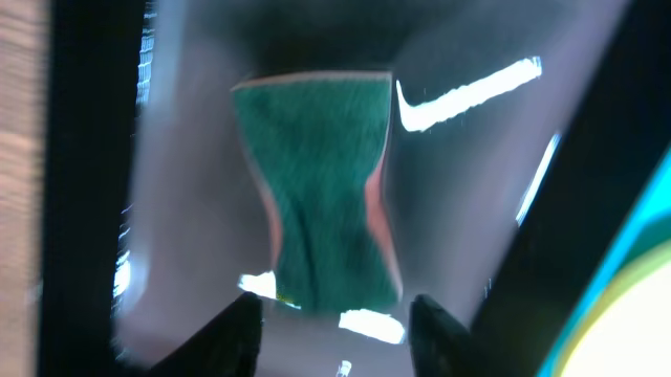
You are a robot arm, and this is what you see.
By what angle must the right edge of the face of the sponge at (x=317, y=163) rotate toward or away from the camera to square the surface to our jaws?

turn it 5 degrees away from the camera

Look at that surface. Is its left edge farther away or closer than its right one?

farther away

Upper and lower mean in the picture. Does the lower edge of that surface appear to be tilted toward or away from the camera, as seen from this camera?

away

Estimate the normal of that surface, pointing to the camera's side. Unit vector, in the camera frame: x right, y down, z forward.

[-0.09, 0.32, -0.94]

